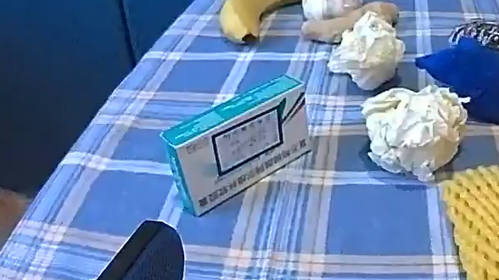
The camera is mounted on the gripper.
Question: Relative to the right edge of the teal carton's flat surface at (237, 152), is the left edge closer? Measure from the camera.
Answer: yes

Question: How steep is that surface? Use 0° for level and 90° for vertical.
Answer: 88 deg

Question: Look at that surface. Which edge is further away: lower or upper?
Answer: lower

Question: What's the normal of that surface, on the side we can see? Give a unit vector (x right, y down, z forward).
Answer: x=0.58, y=0.39, z=-0.72

